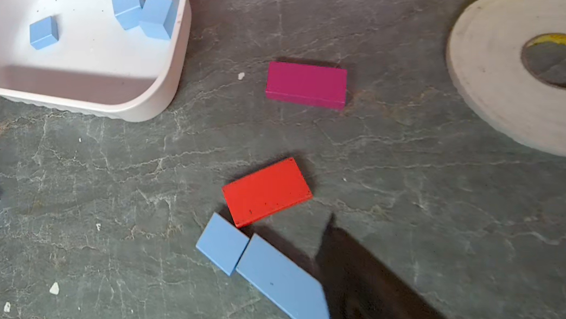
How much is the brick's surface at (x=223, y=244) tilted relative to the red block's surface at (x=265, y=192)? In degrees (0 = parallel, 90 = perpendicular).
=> 1°
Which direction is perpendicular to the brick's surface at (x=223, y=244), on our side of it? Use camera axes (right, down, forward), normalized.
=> (-0.03, -0.20, -0.98)
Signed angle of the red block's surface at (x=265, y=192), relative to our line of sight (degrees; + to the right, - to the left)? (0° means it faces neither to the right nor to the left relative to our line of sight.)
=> -3
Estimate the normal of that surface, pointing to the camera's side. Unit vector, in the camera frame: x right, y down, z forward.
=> (-0.01, -0.21, -0.98)
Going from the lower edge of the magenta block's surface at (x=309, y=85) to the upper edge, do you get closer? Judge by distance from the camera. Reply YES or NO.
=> NO
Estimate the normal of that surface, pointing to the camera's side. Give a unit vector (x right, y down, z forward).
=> (-0.02, -0.22, -0.98)
